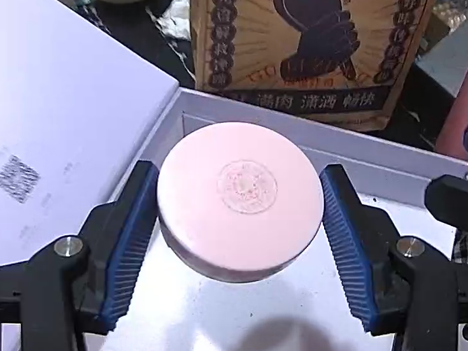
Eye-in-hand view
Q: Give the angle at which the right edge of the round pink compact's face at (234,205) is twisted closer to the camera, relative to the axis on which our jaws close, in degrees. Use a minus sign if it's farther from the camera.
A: -7
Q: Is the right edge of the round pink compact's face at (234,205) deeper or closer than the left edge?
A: deeper
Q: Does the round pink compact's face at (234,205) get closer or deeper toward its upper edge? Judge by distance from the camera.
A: deeper
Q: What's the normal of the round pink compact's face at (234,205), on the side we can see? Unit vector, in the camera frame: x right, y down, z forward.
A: (0.13, -0.45, -0.88)
